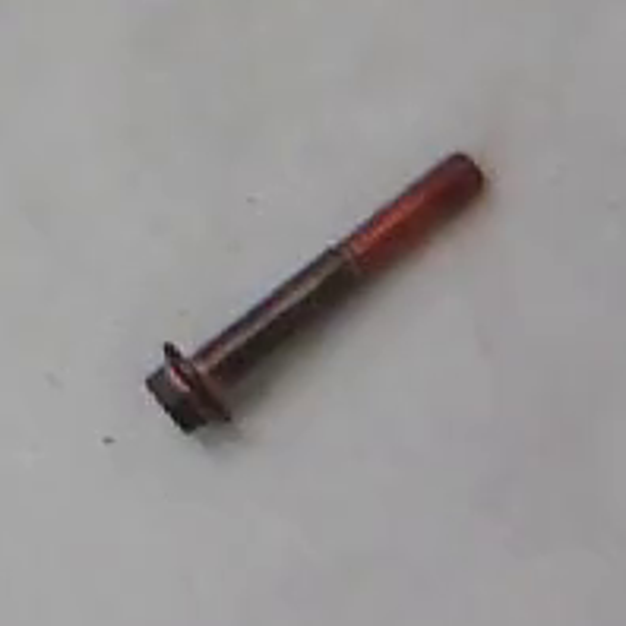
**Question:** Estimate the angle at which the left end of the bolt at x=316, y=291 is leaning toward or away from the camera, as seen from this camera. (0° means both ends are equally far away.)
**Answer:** Toward by 3°.

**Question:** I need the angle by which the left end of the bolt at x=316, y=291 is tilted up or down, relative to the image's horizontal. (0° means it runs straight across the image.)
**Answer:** Down by 38°.

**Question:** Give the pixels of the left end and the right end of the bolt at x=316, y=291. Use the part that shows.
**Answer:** x=164, y=408 and x=478, y=166

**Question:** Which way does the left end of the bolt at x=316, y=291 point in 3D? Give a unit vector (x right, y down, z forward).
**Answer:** [-0.79, 0.62, -0.05]

